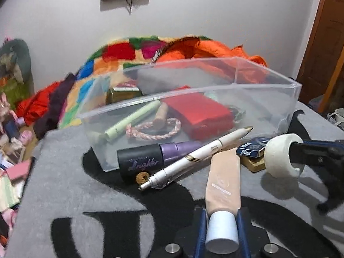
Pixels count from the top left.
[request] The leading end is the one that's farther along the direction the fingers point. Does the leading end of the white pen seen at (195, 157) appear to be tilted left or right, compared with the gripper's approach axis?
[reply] right
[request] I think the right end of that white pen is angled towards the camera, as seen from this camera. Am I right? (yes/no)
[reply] no
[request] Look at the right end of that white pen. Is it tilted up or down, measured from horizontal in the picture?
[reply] up
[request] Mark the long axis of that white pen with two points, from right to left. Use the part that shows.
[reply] (252, 125) and (140, 191)
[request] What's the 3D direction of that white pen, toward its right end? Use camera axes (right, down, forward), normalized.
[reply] [0.85, -0.40, 0.35]
